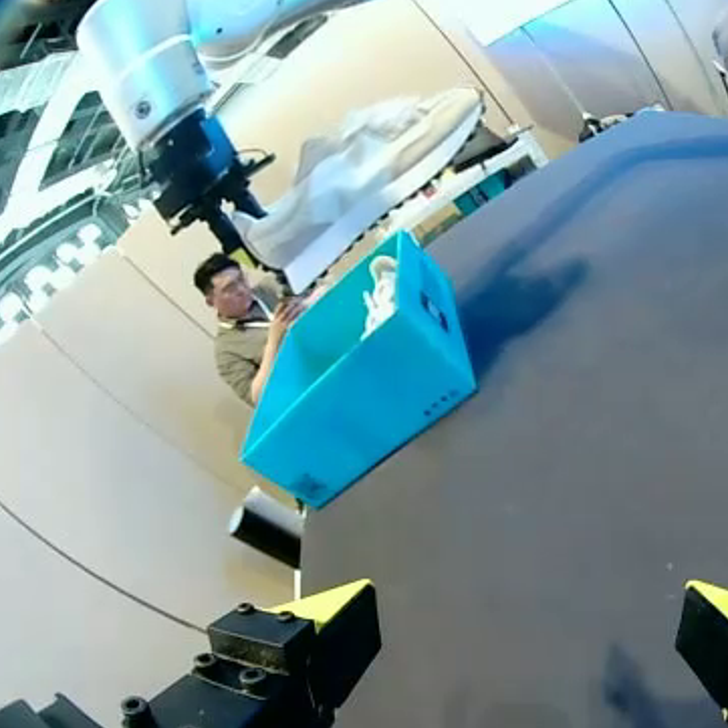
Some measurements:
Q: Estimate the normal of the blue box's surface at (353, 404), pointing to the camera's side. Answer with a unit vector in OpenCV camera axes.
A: (-0.03, 0.53, -0.85)
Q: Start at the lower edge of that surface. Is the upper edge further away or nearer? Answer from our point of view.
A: Nearer.
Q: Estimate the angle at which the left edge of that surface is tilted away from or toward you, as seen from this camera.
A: Away from me by 2 degrees.
